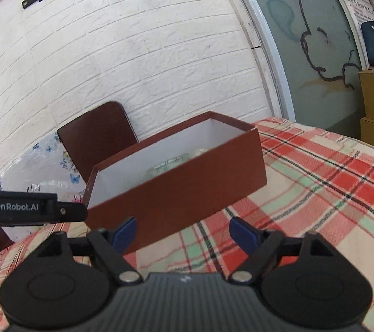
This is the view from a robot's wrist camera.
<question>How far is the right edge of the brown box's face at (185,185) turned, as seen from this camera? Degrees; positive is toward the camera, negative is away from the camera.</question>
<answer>-19</answer>
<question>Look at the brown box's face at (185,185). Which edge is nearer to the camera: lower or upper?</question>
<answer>Upper</answer>
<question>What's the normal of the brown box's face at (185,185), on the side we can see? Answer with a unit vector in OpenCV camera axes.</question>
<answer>x=0.29, y=0.39, z=-0.87</answer>
